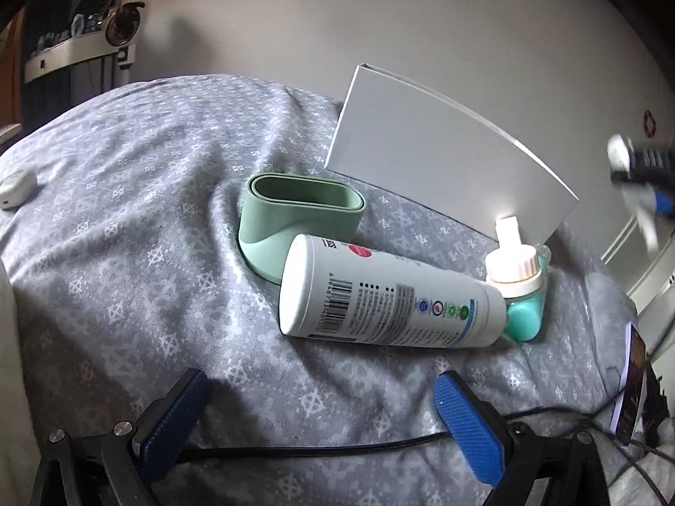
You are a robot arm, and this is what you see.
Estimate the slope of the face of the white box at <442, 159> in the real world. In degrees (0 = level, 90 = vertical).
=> 88 degrees
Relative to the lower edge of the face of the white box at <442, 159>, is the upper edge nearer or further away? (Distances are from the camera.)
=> Nearer
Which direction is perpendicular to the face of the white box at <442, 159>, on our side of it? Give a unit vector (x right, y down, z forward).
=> x=-0.11, y=0.63, z=-0.77
